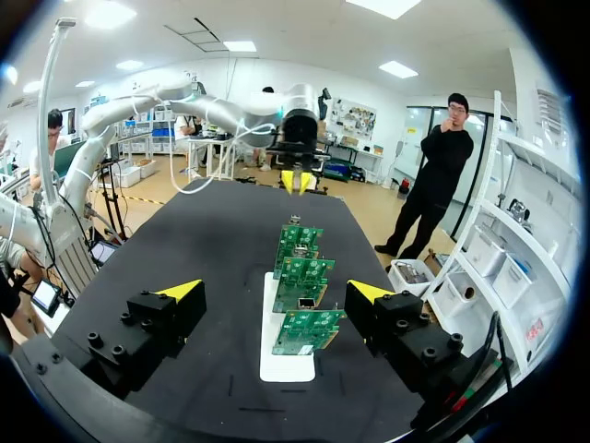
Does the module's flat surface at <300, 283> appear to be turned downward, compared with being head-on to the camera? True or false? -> True
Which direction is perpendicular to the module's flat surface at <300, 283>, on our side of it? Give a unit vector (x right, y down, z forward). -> x=0.07, y=0.48, z=-0.88
